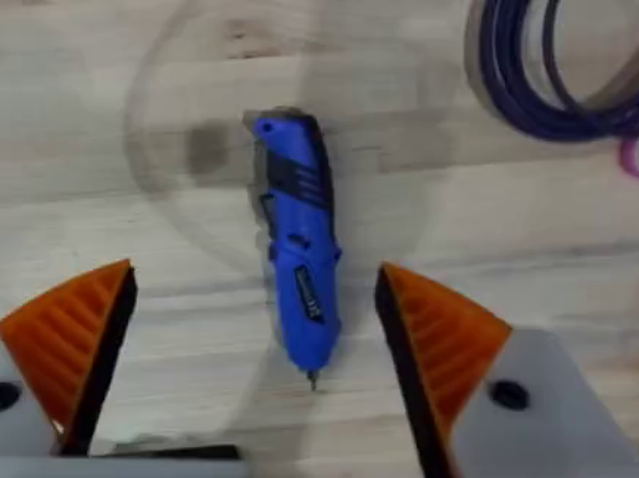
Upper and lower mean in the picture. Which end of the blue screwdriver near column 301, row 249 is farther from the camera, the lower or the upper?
the lower end
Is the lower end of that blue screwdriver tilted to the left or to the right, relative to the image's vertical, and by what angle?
5° to the right
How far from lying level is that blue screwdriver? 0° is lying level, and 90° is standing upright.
3°
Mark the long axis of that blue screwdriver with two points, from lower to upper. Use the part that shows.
column 312, row 390 and column 289, row 107
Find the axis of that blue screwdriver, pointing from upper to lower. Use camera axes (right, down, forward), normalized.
[0.07, 0.96, 0.27]
